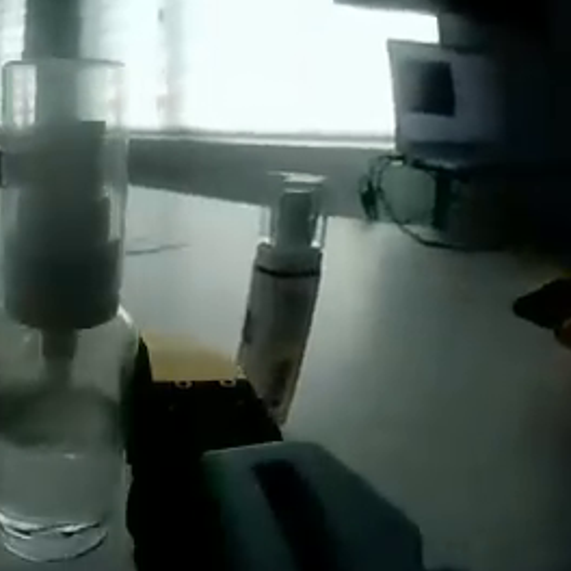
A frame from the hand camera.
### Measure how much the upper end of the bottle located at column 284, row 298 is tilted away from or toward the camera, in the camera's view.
14 degrees toward

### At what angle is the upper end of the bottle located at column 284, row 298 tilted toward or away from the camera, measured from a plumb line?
5 degrees away

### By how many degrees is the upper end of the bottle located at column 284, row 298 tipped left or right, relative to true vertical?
1 degree left

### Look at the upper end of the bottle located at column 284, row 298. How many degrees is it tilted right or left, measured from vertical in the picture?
9 degrees right

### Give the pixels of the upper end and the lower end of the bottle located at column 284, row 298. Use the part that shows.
column 297, row 174 and column 258, row 420

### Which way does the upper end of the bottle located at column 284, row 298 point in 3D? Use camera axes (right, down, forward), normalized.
x=0.11, y=-0.97, z=-0.20

